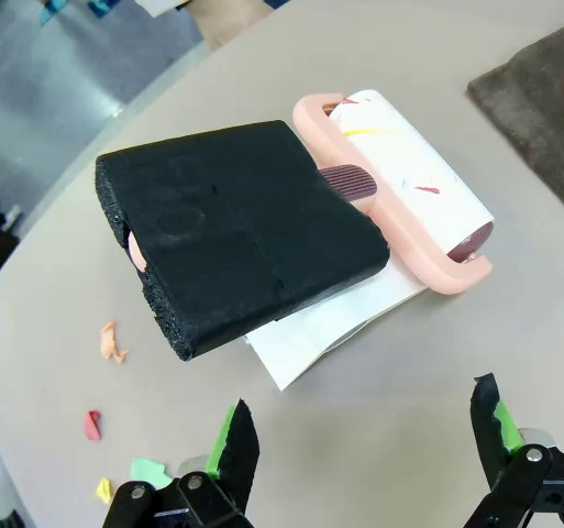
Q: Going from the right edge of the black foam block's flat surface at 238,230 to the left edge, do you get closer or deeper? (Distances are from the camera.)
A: closer
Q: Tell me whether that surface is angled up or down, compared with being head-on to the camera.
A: up
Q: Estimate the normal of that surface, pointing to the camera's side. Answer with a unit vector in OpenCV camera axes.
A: x=0.27, y=-0.50, z=-0.82
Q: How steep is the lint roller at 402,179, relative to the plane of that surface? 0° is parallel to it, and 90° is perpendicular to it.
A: 1°
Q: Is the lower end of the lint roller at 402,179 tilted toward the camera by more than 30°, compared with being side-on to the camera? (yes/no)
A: no
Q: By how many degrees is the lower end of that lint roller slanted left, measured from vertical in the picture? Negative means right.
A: -38
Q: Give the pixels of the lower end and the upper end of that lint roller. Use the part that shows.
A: 478,282 and 320,82
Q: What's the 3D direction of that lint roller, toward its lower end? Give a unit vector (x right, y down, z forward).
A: x=0.50, y=0.81, z=-0.31
